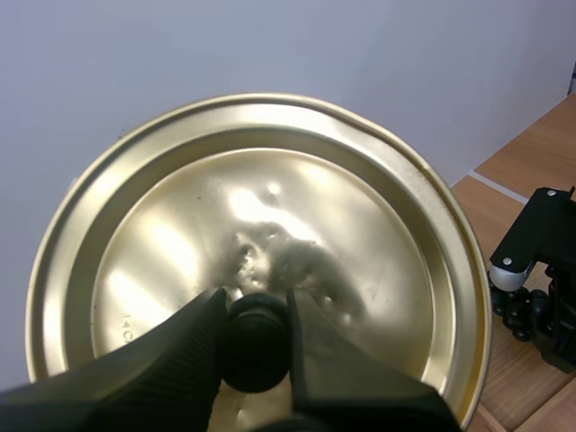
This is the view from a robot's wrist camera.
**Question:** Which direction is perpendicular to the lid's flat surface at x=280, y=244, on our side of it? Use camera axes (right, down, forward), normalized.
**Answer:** (-0.01, -0.03, -1.00)

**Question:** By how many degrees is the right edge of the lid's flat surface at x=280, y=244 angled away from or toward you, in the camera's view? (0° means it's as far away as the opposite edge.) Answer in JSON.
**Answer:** {"direction": "toward", "degrees": 2}

